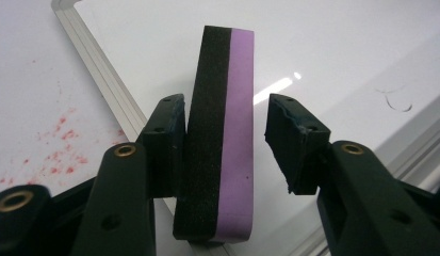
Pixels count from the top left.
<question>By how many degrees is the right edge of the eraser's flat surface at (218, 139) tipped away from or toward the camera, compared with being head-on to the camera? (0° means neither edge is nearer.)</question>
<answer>Away from the camera by 3 deg</answer>
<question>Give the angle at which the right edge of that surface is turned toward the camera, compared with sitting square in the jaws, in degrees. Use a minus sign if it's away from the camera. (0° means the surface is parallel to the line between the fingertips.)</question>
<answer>-1</answer>
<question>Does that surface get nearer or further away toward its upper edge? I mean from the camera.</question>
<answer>Further away</answer>
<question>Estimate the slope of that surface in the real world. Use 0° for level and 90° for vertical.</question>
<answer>4 deg</answer>
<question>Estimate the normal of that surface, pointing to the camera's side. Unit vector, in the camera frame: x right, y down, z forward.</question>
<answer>[0.04, -0.43, -0.90]</answer>
